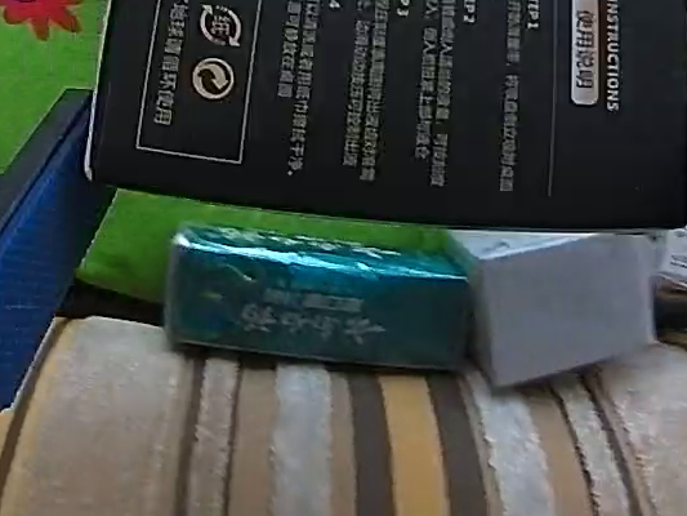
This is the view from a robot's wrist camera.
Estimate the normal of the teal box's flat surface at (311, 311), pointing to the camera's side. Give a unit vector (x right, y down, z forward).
x=0.06, y=0.20, z=-0.98

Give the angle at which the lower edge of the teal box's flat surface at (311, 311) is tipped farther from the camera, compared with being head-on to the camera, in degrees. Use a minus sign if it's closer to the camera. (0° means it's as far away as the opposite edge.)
15

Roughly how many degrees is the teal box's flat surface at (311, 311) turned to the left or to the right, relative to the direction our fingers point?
7 degrees right

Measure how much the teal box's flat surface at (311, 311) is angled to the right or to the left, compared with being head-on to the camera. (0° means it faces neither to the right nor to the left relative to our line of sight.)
1 degree right

